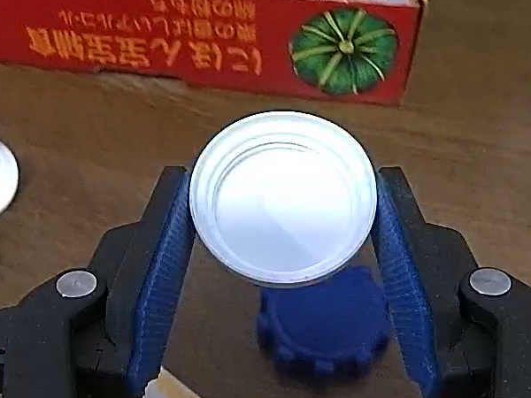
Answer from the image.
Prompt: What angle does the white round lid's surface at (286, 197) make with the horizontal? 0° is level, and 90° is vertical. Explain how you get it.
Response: Normal (right, down, forward): [-0.06, -0.31, -0.95]
Up: [-0.01, -0.64, -0.77]
Result: 22 degrees

